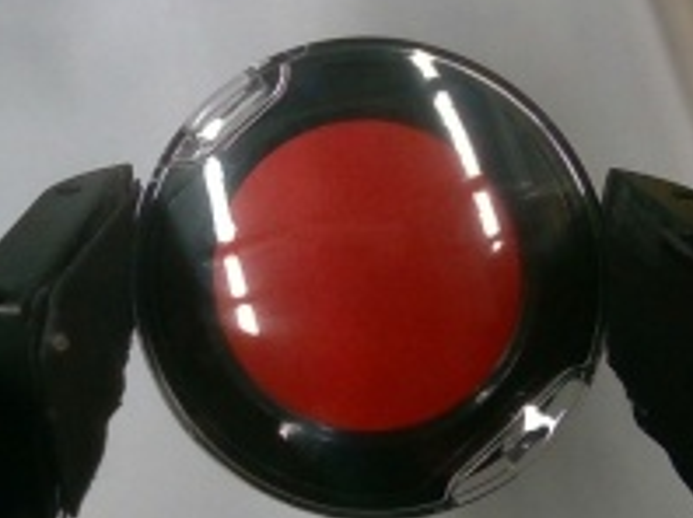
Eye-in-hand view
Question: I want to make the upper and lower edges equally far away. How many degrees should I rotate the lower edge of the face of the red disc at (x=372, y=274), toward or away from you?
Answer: 0°

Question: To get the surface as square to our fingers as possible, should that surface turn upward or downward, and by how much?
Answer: turn it 25° downward

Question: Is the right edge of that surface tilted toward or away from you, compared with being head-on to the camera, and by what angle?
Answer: 4° away from me

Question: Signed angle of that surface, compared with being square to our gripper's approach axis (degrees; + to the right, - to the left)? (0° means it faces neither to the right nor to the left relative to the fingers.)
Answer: -3

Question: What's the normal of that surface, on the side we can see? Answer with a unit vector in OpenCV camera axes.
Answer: (0.04, -0.03, -1.00)

